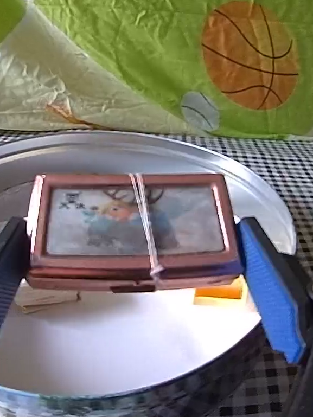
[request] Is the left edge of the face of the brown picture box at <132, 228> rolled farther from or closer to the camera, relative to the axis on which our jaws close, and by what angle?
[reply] 2 degrees closer to the camera.
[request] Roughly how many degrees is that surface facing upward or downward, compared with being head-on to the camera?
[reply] 27 degrees upward.
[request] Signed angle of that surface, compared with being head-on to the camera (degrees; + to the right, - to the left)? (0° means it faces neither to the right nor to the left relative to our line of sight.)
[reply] 3
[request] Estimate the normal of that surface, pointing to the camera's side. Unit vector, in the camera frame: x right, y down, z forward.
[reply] x=0.11, y=-0.51, z=-0.86
